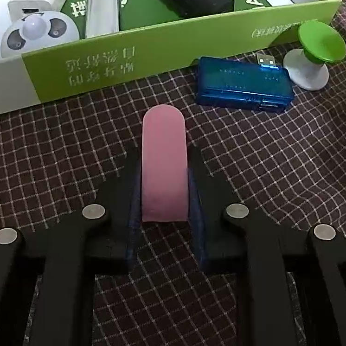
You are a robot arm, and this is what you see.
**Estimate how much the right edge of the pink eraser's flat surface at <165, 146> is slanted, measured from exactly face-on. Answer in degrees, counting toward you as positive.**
-2

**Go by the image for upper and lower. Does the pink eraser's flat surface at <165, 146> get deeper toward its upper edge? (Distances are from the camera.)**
Yes.

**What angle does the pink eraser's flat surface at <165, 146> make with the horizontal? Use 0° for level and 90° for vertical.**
6 degrees.

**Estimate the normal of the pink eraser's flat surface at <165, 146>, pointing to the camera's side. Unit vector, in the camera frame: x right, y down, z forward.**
x=0.06, y=-0.24, z=-0.97

